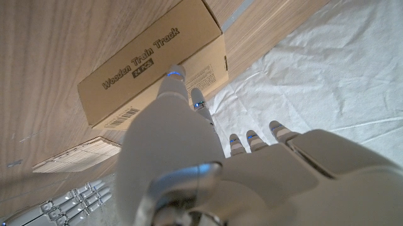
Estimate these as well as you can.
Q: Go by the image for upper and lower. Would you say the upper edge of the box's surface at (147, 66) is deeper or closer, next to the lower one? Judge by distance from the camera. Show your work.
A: Normal (right, down, forward): x=-0.22, y=-0.13, z=-0.97
Result: Deeper
